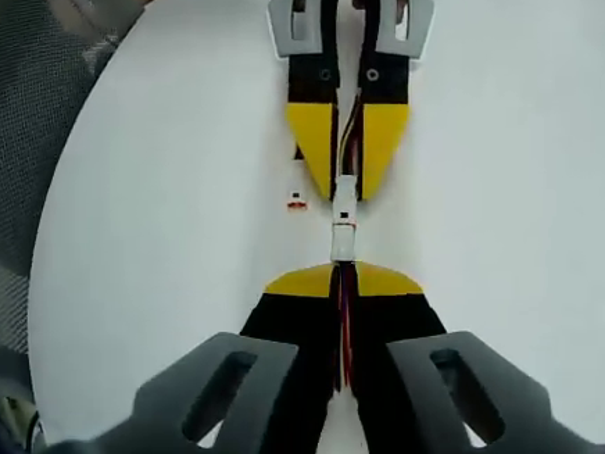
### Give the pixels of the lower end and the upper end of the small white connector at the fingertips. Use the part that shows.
column 342, row 260 and column 346, row 175

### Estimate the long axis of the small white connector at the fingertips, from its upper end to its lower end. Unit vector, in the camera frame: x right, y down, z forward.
[-0.07, 1.00, -0.04]

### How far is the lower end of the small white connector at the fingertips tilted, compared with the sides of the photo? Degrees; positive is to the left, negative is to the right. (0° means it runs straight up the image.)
3

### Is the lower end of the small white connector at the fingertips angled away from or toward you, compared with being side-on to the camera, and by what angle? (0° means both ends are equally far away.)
Toward by 5°.

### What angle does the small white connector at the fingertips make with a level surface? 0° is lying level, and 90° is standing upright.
14°.

